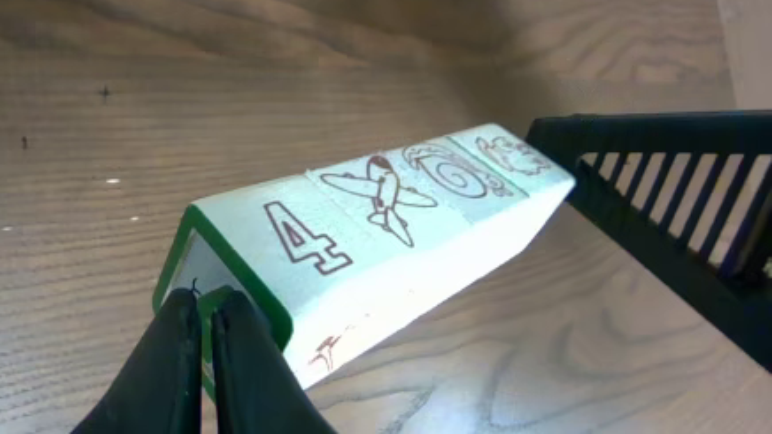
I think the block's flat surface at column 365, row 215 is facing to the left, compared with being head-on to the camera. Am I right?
No
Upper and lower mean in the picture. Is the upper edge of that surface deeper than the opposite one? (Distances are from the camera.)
Yes
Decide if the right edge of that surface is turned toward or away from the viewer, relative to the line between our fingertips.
Away from the viewer
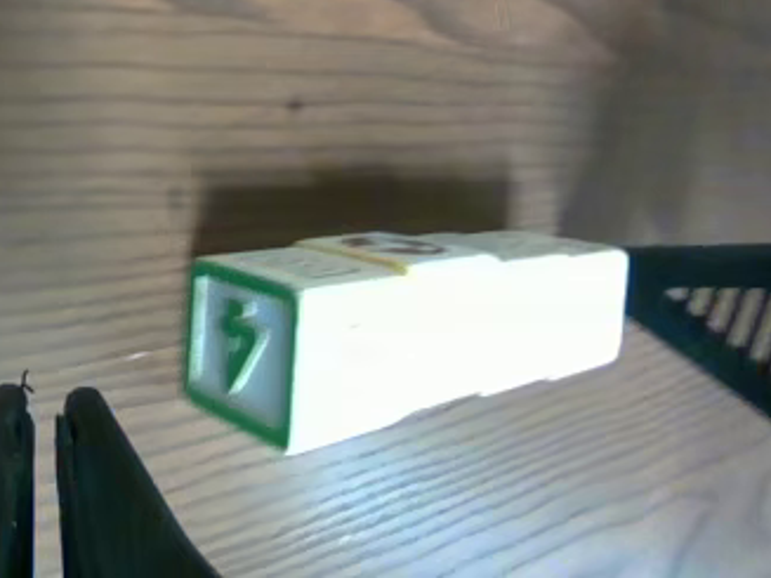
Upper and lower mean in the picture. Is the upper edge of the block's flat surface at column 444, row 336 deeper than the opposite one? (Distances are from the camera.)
No
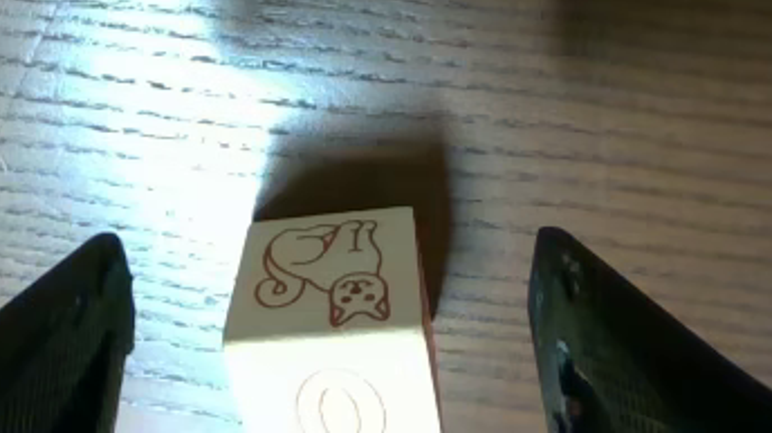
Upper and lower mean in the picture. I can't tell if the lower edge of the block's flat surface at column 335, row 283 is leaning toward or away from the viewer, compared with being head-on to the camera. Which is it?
Toward the viewer
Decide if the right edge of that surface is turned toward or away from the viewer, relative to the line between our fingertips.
Toward the viewer
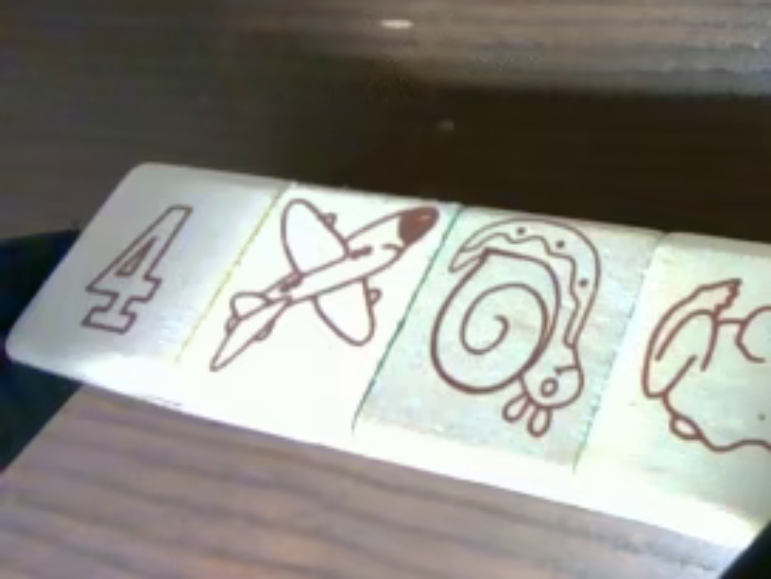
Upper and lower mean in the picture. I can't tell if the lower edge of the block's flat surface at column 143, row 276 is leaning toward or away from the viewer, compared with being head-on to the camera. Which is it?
Toward the viewer
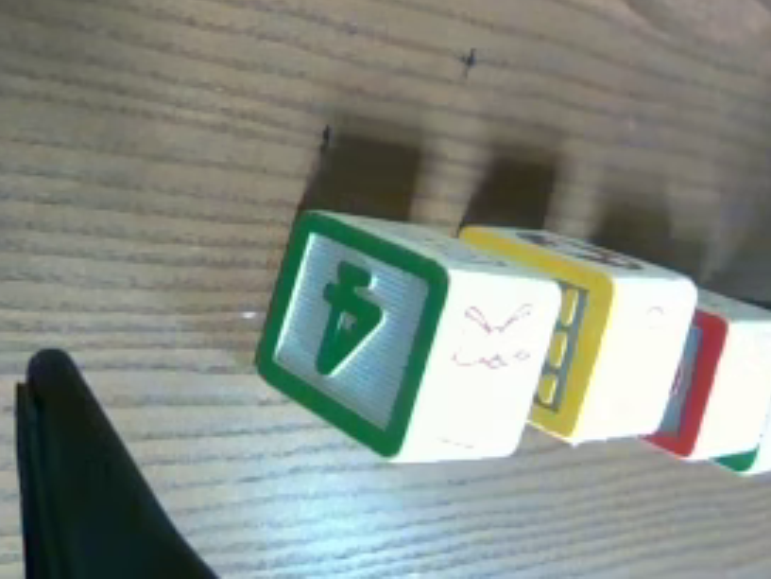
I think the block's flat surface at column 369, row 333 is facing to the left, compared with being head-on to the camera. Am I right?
Yes
